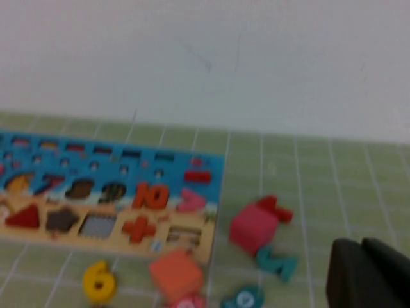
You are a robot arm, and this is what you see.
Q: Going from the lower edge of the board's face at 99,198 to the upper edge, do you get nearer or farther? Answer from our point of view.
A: Farther.
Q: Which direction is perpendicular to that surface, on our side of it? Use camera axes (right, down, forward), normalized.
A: x=0.05, y=-0.79, z=-0.61
